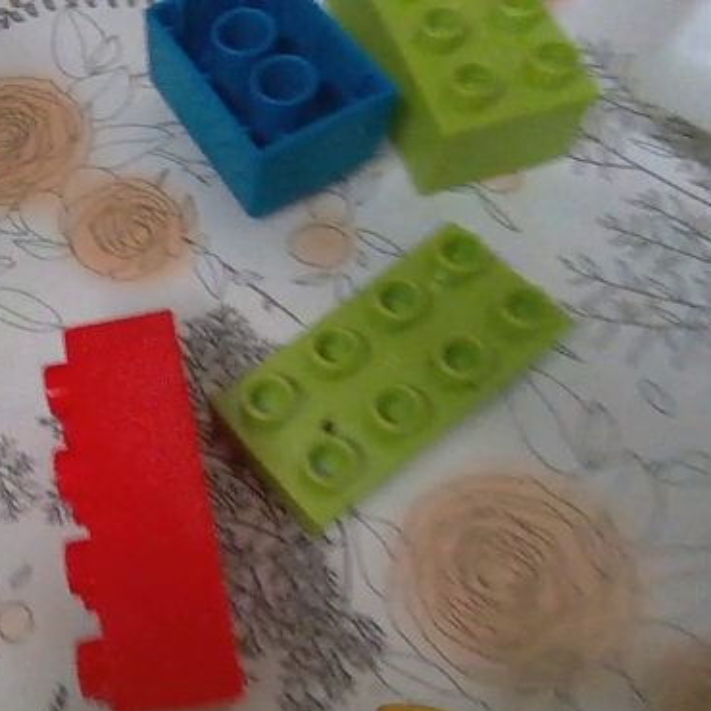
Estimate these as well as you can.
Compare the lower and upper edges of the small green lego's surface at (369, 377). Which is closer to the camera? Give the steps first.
Normal (right, down, forward): x=0.19, y=-0.44, z=-0.88
Result: Lower
